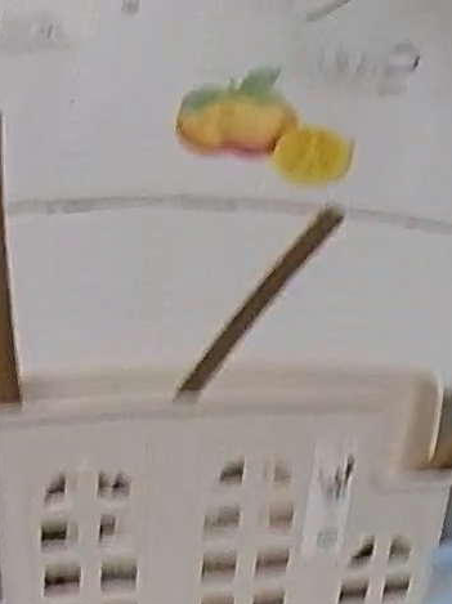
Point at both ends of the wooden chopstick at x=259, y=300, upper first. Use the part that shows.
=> x=338, y=209 and x=184, y=396
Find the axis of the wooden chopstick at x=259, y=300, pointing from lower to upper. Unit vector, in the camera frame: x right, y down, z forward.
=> (0.55, -0.78, -0.30)
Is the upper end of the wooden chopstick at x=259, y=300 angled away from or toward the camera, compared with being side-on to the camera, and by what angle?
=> 17 degrees toward.
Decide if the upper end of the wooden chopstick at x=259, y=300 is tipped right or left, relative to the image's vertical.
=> Right.
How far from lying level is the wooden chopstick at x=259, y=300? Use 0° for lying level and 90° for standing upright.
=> 56 degrees.
